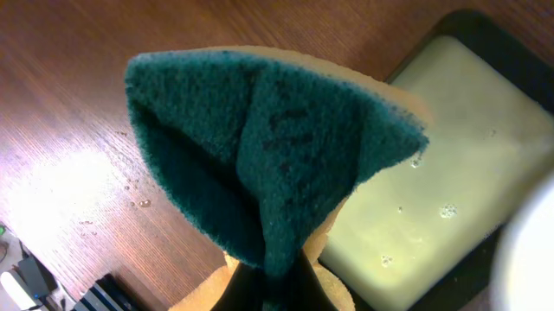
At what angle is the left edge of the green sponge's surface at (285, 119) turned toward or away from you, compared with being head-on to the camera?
0°

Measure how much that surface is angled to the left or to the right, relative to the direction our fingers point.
2° left

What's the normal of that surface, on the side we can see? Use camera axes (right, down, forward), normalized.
[-0.03, 0.24, -0.97]

